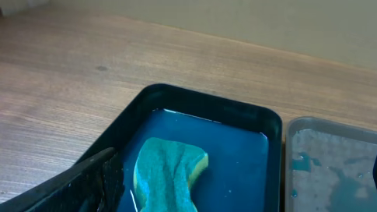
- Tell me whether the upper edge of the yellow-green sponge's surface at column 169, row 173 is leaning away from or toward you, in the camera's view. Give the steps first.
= Normal (right, down, forward): [0.00, -0.75, -0.66]
Result: away from me
